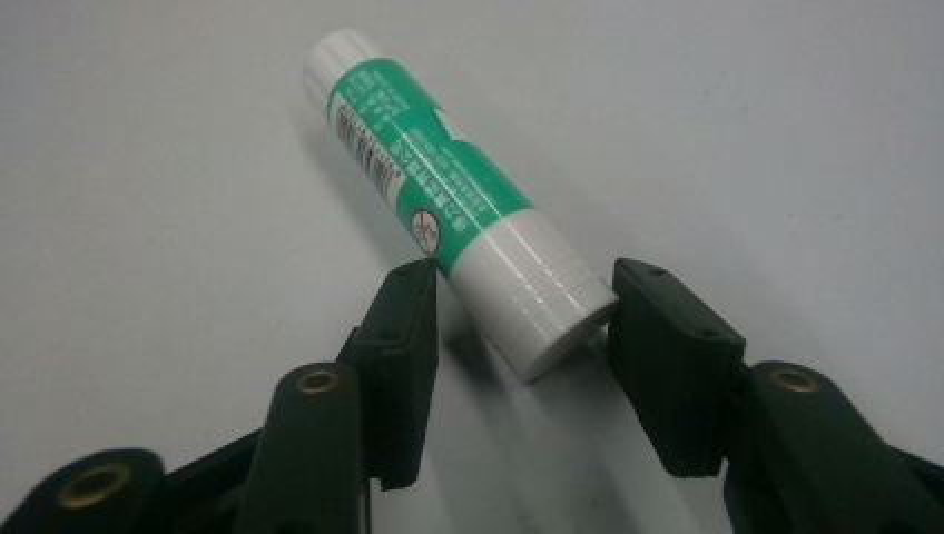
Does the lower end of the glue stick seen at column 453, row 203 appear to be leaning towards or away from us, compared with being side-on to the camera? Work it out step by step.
Ends: lower column 574, row 350; upper column 320, row 41
Axis, upper to lower (right, down, forward): x=0.60, y=0.75, z=-0.28
Result: towards us
